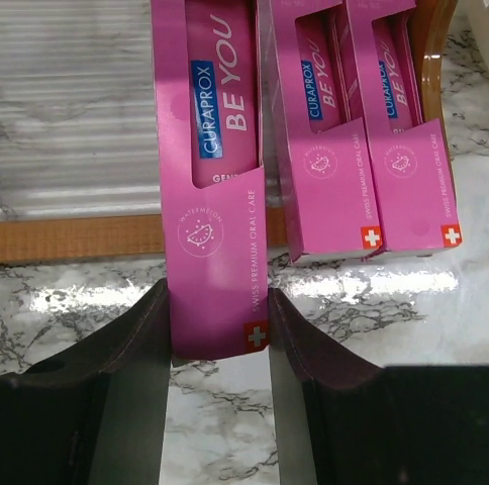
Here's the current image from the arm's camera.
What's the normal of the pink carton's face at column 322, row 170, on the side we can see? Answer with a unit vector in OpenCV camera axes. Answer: x=0.08, y=-0.19, z=-0.98
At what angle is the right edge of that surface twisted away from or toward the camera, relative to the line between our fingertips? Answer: 4 degrees away
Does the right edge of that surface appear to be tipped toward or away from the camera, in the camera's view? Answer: Away
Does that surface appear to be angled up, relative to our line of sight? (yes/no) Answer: Yes
